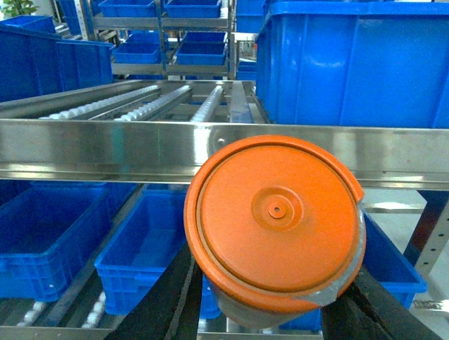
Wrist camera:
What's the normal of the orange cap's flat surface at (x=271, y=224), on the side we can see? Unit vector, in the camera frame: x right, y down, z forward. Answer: [0.01, -0.25, -0.97]
